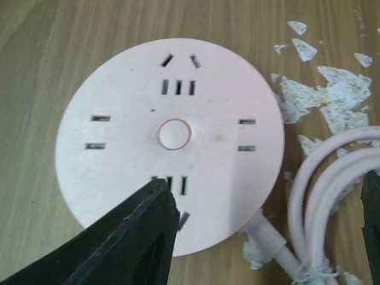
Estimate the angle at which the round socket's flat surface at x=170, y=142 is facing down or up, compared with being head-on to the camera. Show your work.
Normal (right, down, forward): [-0.10, -0.24, -0.97]
Result: Up by 14 degrees
